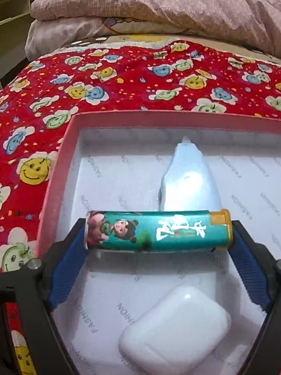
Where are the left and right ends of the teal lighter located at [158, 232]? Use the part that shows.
[85, 228] and [232, 230]
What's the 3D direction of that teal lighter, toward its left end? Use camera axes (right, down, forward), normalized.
(-0.99, -0.01, 0.10)
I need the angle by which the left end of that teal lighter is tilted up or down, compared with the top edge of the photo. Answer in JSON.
{"direction": "none", "degrees": 0}
